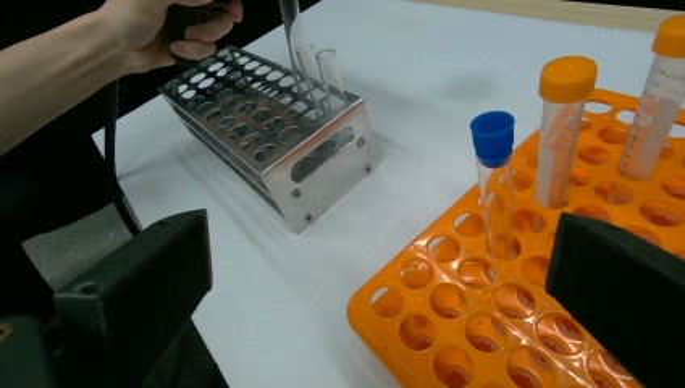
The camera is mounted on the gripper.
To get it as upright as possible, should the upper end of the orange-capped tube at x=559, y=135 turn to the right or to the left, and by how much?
Turn it 4° right

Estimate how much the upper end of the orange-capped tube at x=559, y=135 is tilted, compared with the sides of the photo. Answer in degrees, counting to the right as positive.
7

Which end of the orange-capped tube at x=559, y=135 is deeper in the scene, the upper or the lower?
Lower

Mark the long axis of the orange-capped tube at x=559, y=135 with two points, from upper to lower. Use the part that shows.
x=569, y=56 and x=549, y=207

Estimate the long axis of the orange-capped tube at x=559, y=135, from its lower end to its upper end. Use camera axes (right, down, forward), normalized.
x=-0.33, y=-0.64, z=-0.69

